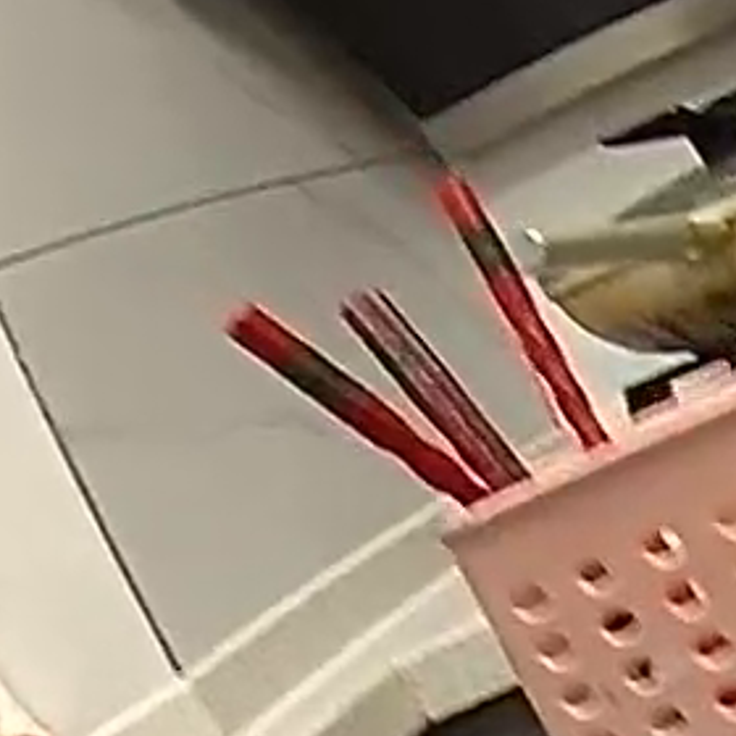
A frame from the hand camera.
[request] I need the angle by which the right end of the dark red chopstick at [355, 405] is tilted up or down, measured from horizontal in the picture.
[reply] down by 36°
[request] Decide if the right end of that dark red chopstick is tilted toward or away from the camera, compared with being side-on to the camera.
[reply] away from the camera
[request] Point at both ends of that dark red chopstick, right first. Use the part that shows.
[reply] [479, 497] and [231, 315]
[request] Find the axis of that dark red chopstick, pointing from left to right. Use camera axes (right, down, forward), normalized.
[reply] x=0.77, y=0.62, z=0.16
